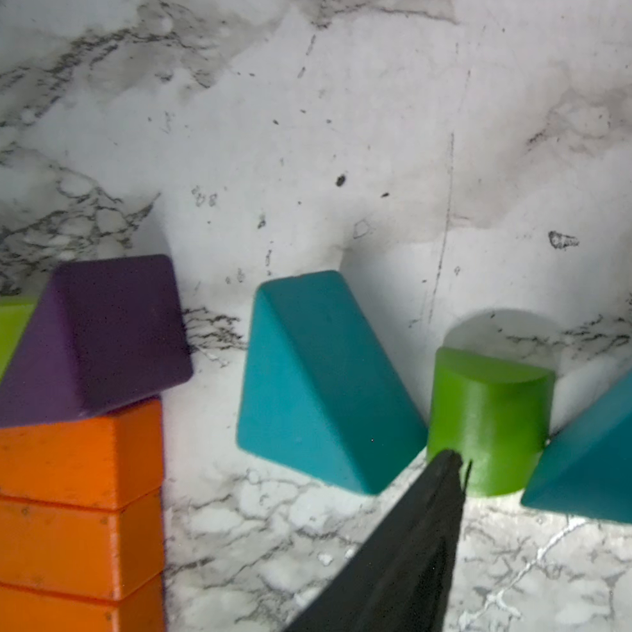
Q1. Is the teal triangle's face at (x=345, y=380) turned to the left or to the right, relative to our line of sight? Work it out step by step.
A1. Normal (right, down, forward): x=0.57, y=-0.47, z=-0.68
Result: Right

